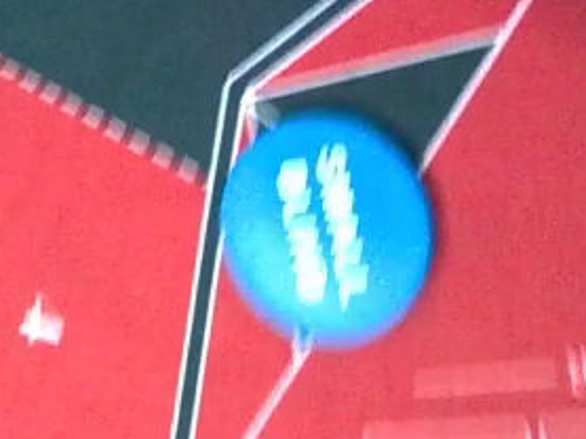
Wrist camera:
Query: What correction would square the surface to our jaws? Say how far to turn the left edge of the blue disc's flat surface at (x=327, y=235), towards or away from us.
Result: turn it 25° towards us
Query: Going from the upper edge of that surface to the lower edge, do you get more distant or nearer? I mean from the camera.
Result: more distant
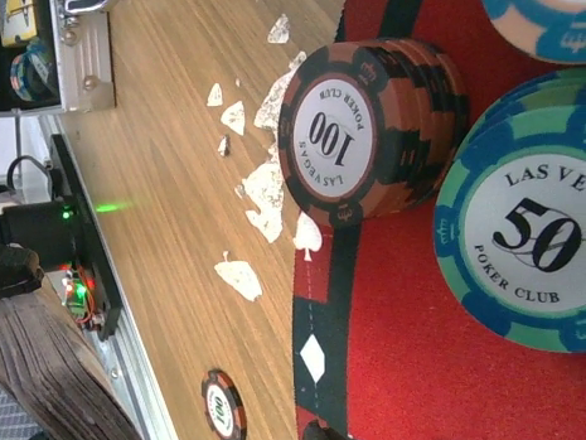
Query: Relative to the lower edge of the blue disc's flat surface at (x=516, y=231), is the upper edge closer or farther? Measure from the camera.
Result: closer
